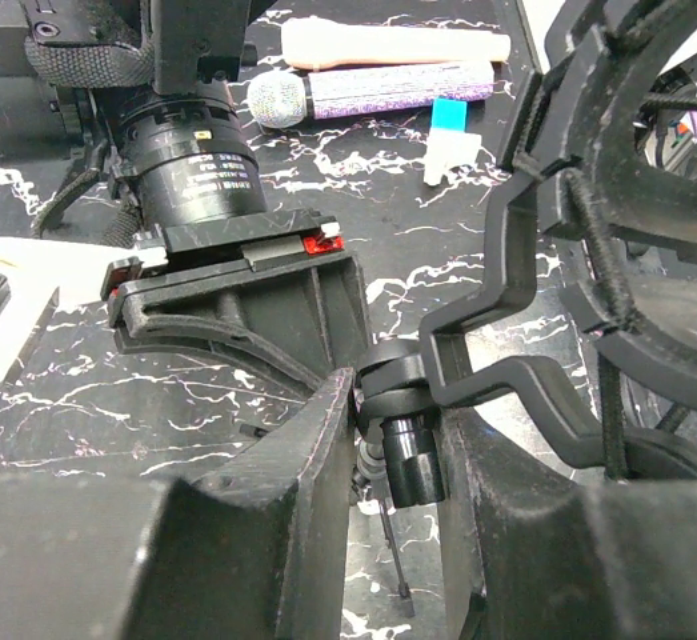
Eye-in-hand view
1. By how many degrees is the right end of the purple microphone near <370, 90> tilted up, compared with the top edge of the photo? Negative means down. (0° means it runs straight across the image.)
7
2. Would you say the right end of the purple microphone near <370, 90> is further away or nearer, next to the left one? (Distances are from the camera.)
further away
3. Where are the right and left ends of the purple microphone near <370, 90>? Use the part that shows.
<492, 77> and <248, 104>
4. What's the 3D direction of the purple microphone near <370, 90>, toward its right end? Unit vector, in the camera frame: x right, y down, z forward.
[0.97, -0.21, 0.12]
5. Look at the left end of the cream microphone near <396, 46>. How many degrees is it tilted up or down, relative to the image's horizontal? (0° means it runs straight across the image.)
1 degree up
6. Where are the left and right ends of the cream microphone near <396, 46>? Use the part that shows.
<282, 43> and <509, 49>
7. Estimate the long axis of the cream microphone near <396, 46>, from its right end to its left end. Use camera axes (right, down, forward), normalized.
[-1.00, 0.06, -0.07]
